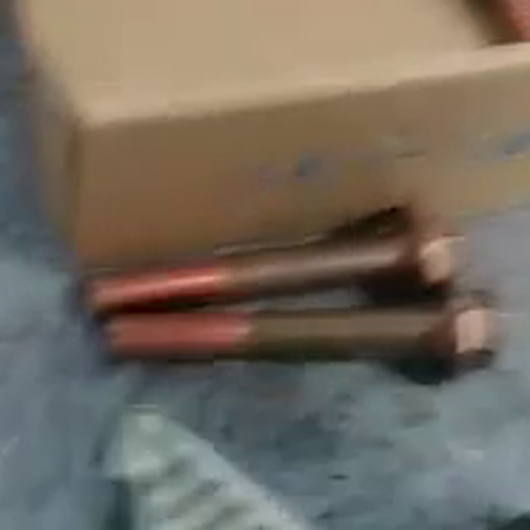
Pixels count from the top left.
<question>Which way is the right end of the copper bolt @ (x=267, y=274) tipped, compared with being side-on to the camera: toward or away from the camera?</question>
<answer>Away.</answer>
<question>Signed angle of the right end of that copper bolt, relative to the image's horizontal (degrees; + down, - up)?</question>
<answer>-8</answer>
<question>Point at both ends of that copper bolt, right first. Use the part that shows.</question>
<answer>(x=459, y=248) and (x=87, y=298)</answer>
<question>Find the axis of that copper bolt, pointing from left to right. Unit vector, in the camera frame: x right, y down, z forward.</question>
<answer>x=0.97, y=-0.13, z=0.21</answer>
